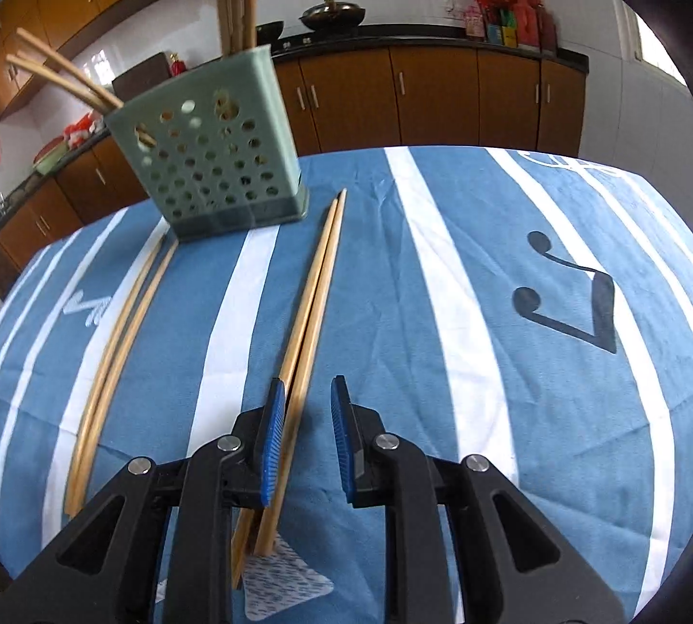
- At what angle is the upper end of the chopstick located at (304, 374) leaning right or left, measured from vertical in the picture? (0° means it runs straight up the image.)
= 12 deg right
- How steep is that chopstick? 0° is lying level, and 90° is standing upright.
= 1 deg
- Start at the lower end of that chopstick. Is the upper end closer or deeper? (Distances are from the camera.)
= deeper
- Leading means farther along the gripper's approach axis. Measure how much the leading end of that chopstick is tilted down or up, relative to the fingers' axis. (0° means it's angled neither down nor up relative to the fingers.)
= 40 deg up
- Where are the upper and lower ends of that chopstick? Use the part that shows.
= (343, 188) and (262, 557)
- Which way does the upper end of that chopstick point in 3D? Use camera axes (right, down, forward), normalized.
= (0.12, -0.80, 0.59)
